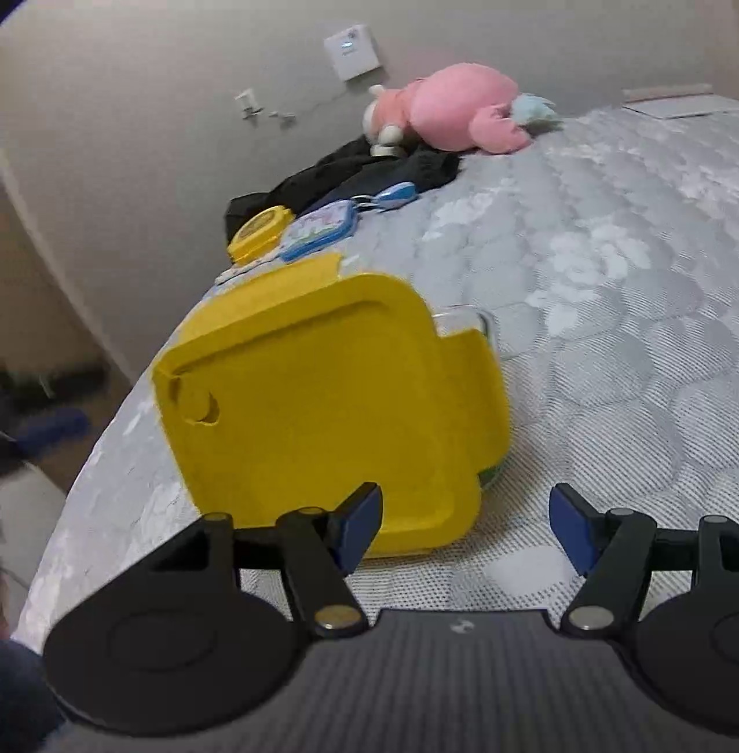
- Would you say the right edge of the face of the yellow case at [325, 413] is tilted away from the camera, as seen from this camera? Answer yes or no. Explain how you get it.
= Normal (right, down, forward): x=-0.36, y=0.23, z=-0.90
Result: No.
